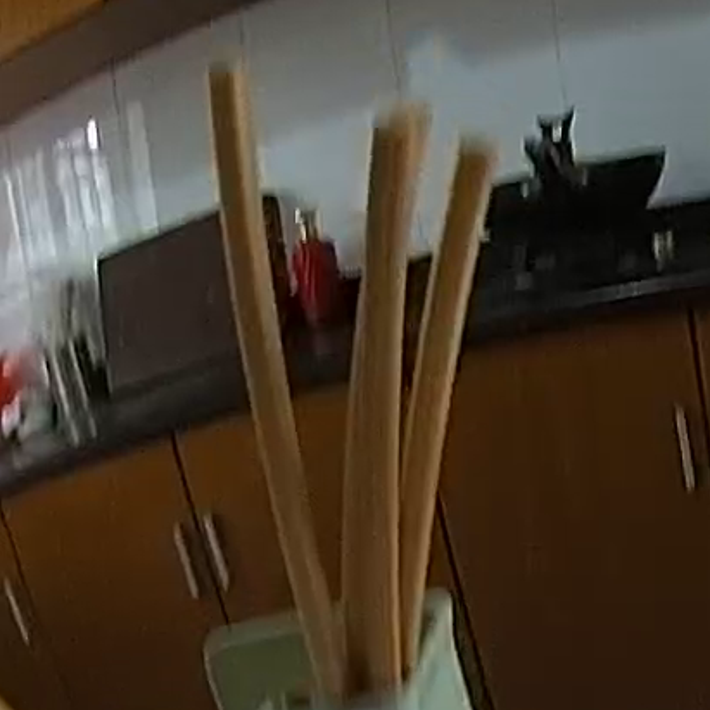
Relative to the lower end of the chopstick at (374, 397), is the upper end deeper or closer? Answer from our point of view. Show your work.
Ends: upper (407, 107); lower (369, 691)
Axis, lower to upper (right, down, forward): [0.02, -0.86, -0.51]
Result: closer
